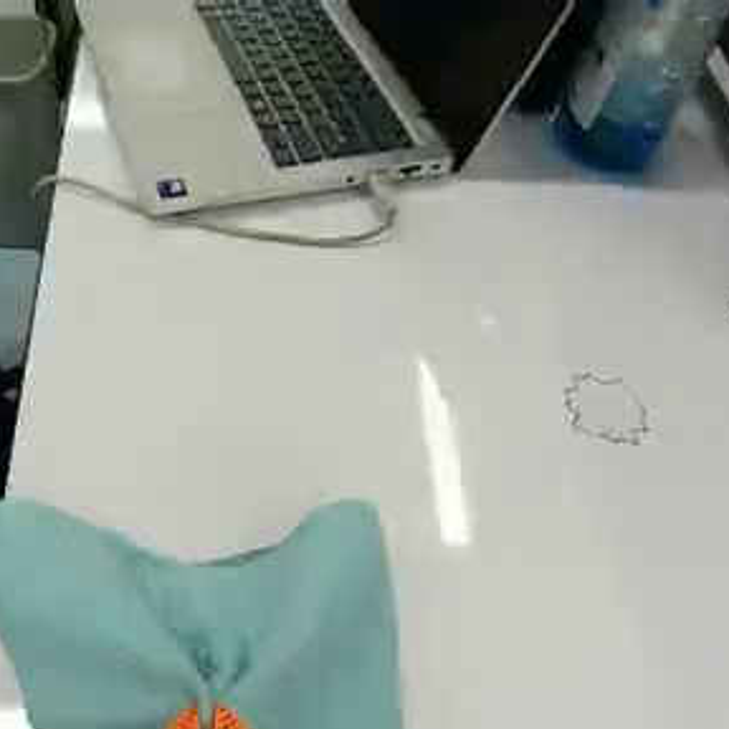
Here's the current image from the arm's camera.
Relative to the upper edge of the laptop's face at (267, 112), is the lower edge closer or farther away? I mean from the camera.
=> closer
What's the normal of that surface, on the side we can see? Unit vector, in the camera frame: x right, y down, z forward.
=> x=0.21, y=-0.71, z=-0.68
